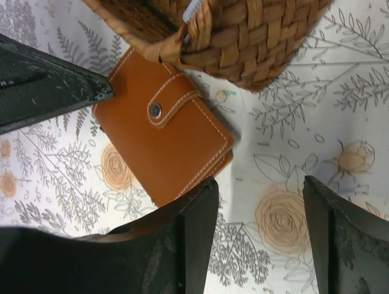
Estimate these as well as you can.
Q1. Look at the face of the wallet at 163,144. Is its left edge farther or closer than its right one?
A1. farther

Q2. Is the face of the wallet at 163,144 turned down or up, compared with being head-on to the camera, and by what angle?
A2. down by 5°

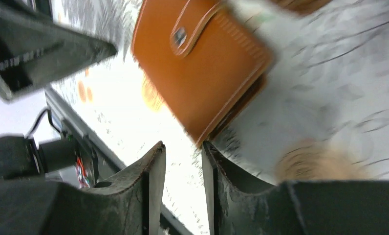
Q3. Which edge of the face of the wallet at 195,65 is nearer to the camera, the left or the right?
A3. the right edge

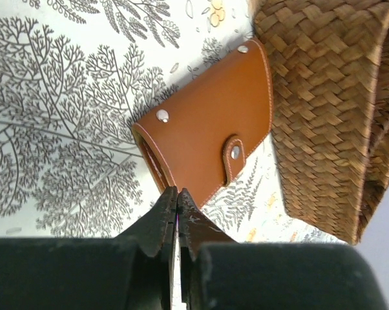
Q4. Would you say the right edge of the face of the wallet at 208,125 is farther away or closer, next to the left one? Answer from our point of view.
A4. farther away

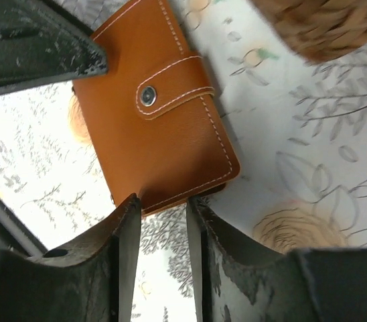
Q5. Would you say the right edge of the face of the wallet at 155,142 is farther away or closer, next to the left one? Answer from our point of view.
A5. closer

